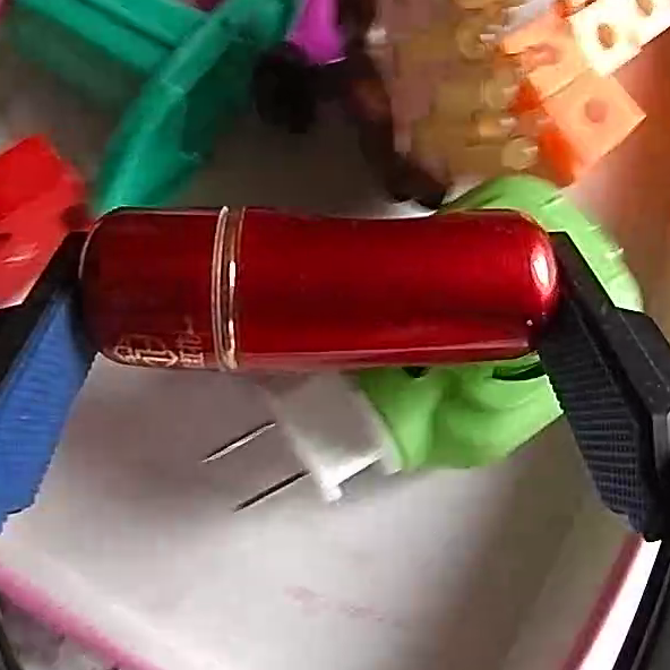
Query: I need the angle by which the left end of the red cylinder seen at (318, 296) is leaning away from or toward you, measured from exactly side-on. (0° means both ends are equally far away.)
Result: toward me by 1°
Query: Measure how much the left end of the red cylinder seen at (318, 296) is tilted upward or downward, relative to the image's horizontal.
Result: downward by 1°
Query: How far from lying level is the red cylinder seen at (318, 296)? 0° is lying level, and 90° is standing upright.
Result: 2°
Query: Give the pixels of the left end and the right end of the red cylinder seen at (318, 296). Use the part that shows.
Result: (80, 289) and (556, 283)
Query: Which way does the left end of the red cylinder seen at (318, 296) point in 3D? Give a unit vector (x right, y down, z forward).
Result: (-1.00, 0.02, -0.04)
